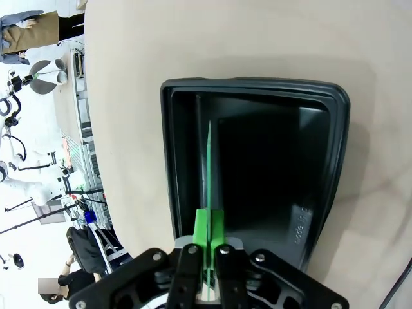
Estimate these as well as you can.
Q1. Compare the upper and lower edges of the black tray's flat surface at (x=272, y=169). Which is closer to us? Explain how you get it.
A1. Normal (right, down, forward): [-0.72, 0.25, -0.64]
Result: upper

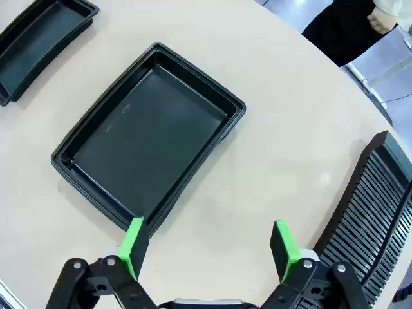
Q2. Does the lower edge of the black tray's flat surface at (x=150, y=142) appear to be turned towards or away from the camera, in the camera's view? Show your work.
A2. Normal (right, down, forward): [0.17, -0.17, -0.97]
Result: towards

